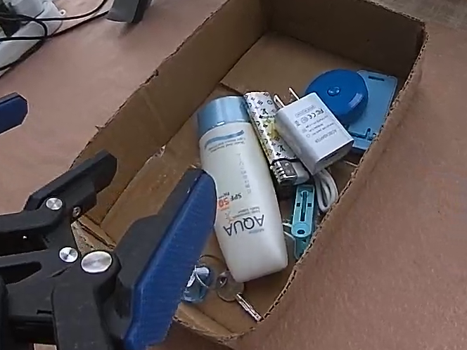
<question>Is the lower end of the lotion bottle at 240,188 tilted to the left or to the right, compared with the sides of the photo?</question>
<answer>right</answer>
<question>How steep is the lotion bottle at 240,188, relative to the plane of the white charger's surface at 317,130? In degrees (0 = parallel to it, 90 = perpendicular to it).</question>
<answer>7 deg</answer>
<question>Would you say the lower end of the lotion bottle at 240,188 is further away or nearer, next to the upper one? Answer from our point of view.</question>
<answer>nearer</answer>
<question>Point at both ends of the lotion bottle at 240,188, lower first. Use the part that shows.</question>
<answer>262,278 and 222,97</answer>
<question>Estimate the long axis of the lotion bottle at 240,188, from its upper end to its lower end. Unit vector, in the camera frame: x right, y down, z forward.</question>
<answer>(0.17, 0.84, -0.51)</answer>
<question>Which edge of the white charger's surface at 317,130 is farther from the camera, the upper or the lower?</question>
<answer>upper</answer>
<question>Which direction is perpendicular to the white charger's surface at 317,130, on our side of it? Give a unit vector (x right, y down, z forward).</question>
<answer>(-0.03, -0.41, -0.91)</answer>
